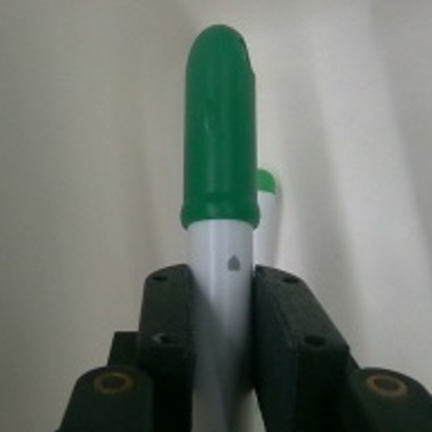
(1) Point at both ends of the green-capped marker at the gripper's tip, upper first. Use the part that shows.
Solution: (x=222, y=25) and (x=221, y=227)
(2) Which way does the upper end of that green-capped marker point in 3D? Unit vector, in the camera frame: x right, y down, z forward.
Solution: x=0.00, y=-0.97, z=0.25
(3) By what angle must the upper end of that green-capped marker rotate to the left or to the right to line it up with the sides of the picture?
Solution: 0 degrees
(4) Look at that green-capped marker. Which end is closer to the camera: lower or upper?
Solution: lower
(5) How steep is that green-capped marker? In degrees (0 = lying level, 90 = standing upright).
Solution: 5 degrees
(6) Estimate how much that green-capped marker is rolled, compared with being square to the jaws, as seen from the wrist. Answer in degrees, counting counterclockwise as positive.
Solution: -1
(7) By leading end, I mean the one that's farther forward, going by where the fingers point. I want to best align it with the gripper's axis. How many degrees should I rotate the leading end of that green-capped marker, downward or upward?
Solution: turn it down by 64 degrees
